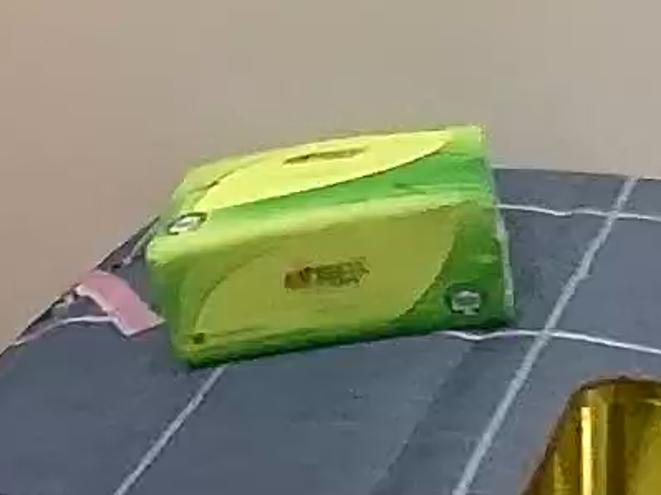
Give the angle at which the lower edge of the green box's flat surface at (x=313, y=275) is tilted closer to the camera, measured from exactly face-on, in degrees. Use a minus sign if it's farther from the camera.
-25
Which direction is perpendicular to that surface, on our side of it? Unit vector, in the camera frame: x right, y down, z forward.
x=-0.08, y=0.39, z=-0.92
